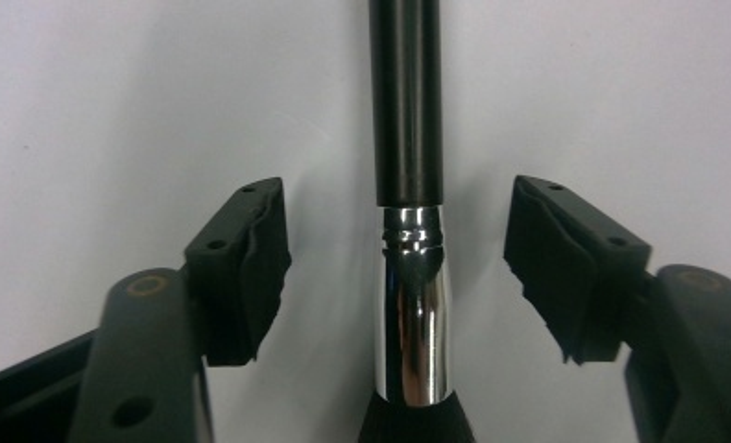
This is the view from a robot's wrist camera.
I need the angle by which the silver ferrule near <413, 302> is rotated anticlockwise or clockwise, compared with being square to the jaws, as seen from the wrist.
anticlockwise by 1°
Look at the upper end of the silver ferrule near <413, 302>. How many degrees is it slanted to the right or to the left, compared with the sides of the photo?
0°
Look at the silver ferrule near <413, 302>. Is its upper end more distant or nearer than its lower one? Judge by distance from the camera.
nearer
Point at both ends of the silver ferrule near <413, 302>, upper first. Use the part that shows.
<413, 207> and <413, 405>
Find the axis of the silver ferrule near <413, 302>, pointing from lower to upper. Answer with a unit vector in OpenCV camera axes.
(-0.01, -1.00, -0.10)
